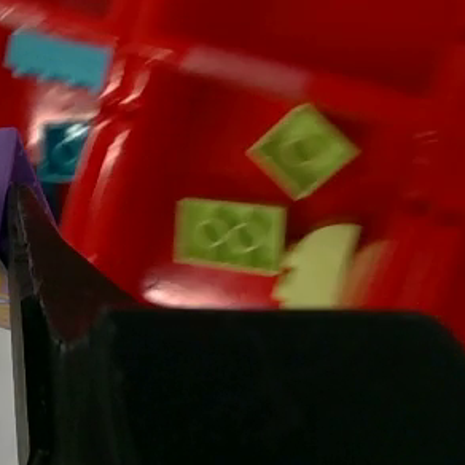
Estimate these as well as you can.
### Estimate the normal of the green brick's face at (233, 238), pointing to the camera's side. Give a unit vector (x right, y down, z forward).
[-0.22, 0.09, -0.97]

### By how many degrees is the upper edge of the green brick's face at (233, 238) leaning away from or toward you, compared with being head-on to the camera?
6° toward

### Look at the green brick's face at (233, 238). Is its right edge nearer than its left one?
yes

